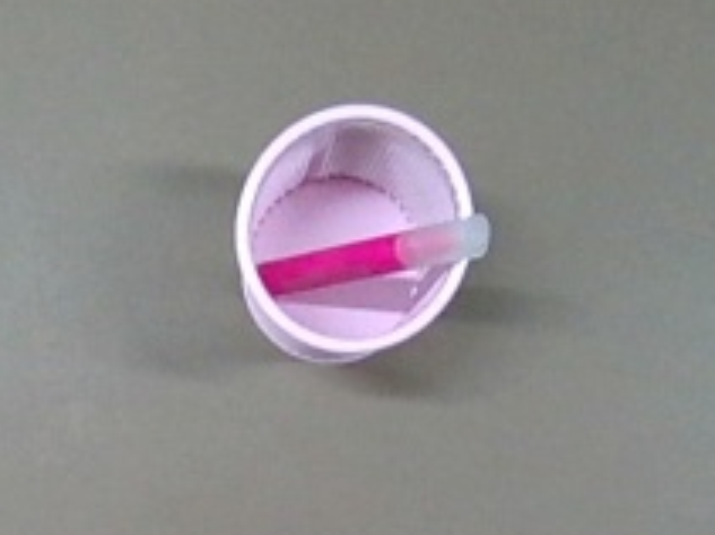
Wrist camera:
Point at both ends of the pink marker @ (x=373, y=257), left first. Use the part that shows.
(x=260, y=280) and (x=490, y=234)
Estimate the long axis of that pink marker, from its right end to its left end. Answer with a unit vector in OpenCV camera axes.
[-0.73, 0.12, 0.67]
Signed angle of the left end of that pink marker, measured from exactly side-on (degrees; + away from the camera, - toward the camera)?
42
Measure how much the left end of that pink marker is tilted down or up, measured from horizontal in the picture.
down by 11°
